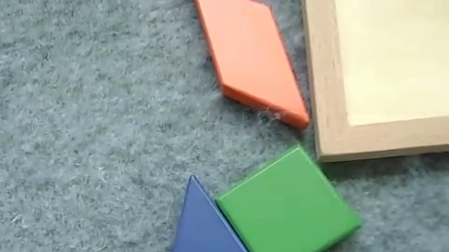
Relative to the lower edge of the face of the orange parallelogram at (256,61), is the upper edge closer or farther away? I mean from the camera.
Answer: Farther away.
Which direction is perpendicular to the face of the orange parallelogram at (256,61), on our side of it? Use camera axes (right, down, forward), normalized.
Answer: x=-0.03, y=-0.39, z=-0.92
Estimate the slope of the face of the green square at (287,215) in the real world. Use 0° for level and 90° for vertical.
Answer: 2 degrees.
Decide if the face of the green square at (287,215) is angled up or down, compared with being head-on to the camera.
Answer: Up.
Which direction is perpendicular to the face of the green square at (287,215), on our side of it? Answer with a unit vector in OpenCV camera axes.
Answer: x=-0.05, y=-0.39, z=-0.92
